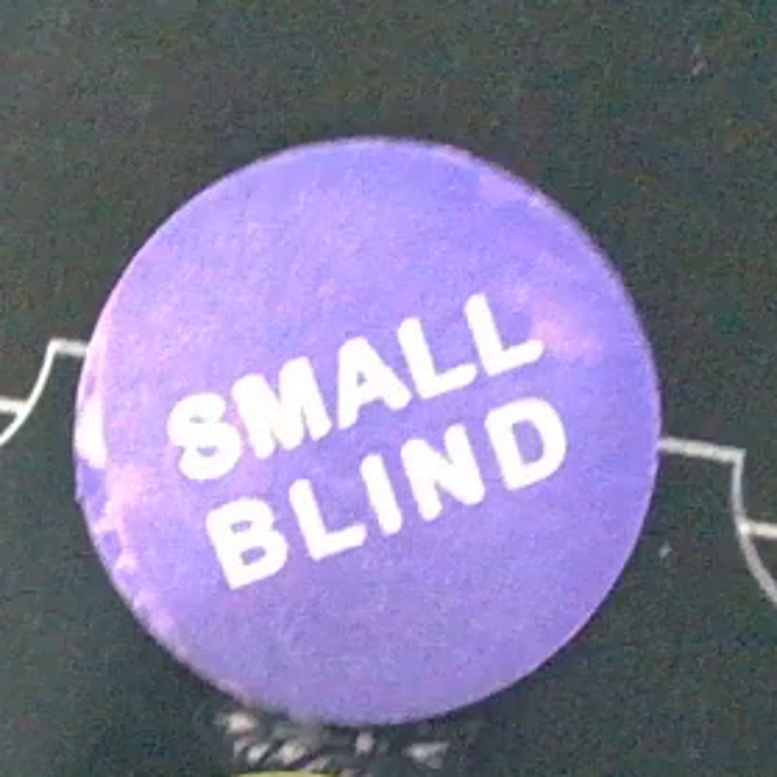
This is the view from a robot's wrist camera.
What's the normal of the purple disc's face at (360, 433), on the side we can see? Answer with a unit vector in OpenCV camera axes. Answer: (0.05, -0.02, -1.00)
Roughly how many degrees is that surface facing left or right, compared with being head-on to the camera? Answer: 2 degrees right.
